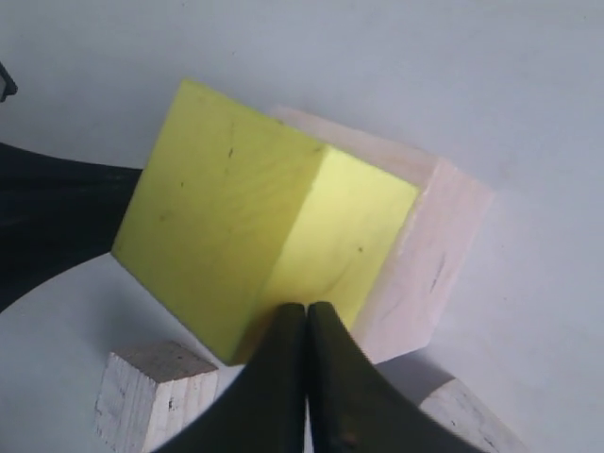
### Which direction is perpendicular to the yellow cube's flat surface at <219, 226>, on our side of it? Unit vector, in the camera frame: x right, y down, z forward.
x=-0.58, y=-0.12, z=-0.81

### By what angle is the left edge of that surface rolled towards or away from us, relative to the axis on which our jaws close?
away from us by 37 degrees

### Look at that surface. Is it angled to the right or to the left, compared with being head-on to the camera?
to the left

